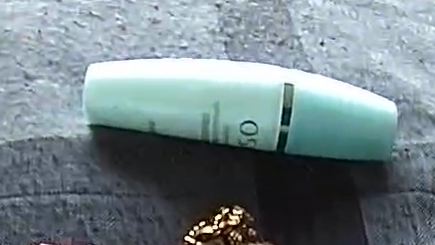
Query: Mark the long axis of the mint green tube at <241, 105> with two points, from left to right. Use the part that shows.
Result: <83, 95> and <396, 133>
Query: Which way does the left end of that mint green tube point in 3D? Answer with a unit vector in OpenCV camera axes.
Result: x=-0.99, y=-0.10, z=0.07
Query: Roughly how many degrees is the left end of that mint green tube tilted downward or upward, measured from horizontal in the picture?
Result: Up by 7 degrees.
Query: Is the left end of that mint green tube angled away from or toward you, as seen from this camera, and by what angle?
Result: Away by 2 degrees.
